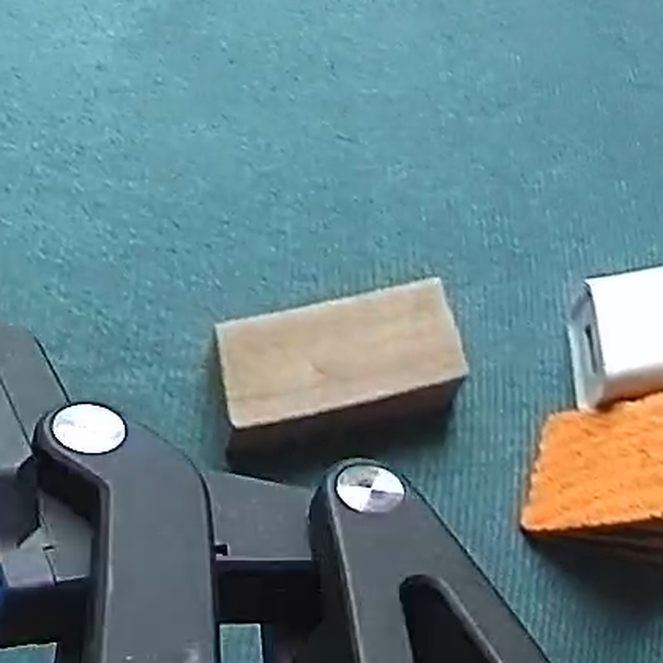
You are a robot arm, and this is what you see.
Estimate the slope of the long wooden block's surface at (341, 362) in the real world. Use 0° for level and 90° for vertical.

0 deg

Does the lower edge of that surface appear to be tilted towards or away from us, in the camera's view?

towards us

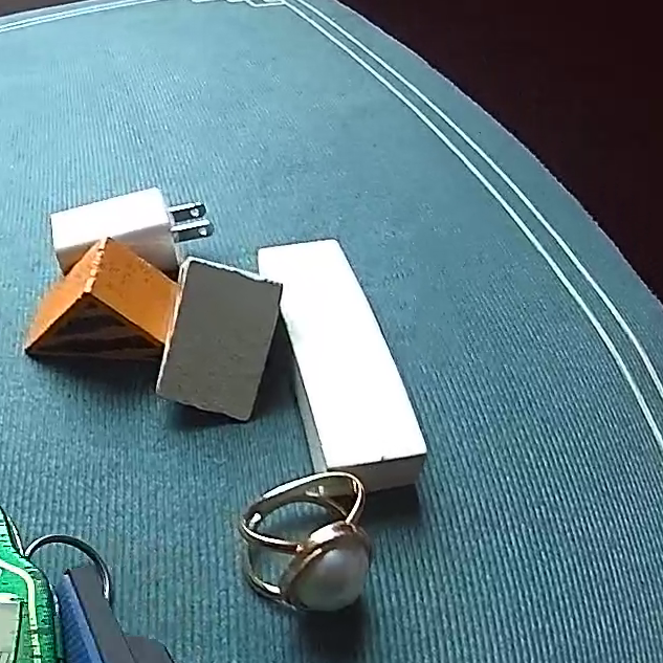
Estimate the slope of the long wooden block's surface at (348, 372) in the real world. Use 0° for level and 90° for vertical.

2 deg

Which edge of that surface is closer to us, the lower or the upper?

the lower edge

